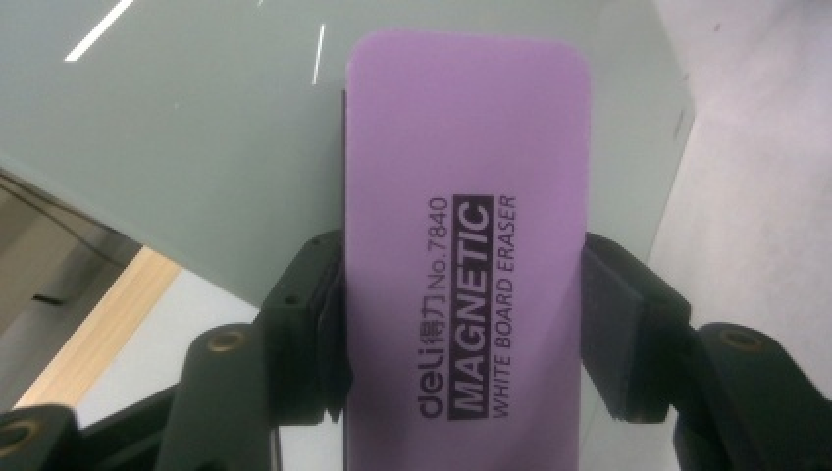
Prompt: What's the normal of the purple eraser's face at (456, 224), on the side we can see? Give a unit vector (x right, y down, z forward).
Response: x=0.09, y=0.00, z=-1.00

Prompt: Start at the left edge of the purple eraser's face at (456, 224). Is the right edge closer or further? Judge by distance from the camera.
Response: further

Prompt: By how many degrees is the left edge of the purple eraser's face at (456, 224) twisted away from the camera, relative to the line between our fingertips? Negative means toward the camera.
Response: -5

